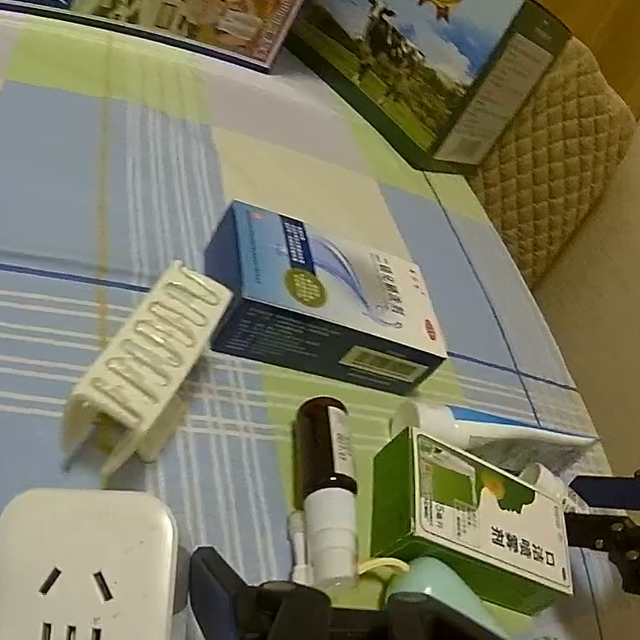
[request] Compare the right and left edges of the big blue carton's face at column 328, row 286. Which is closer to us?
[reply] The left edge
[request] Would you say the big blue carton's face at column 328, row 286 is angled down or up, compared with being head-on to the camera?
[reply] Up
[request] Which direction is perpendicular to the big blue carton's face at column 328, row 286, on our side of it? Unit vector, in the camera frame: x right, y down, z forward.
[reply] [0.53, -0.57, -0.63]
